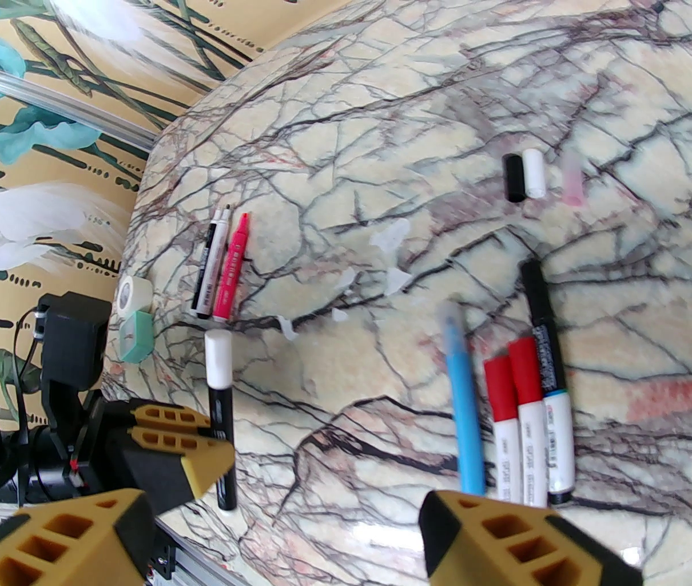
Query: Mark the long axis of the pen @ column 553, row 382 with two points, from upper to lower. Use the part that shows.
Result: column 527, row 260 and column 561, row 503
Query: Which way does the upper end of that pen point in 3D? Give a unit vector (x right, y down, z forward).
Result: (-0.09, -0.92, 0.37)
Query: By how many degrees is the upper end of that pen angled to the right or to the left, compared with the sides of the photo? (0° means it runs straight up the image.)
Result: to the left by 8°
